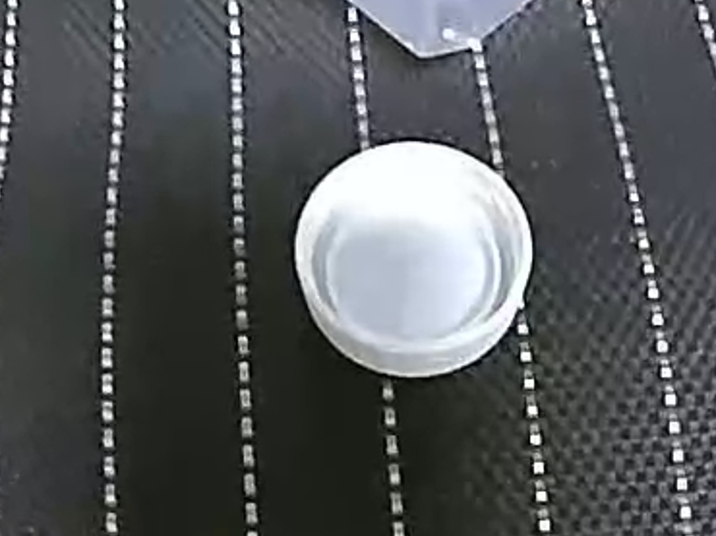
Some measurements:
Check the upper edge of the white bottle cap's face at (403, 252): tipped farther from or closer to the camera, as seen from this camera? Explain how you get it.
Normal (right, down, forward): (-0.12, -0.28, -0.95)
Result: Farther from the camera.
